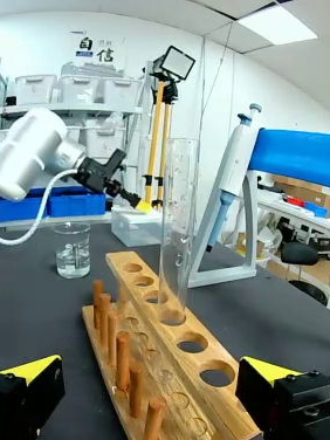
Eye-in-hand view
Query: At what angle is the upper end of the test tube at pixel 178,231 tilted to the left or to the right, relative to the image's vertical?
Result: right by 5°
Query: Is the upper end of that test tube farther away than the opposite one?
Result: no
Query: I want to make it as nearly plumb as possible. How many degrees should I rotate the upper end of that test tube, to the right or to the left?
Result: turn it right by 1°
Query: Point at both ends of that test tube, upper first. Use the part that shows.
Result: 184,138 and 169,324
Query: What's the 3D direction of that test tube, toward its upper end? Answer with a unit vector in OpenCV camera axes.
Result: (0.06, -0.97, -0.24)
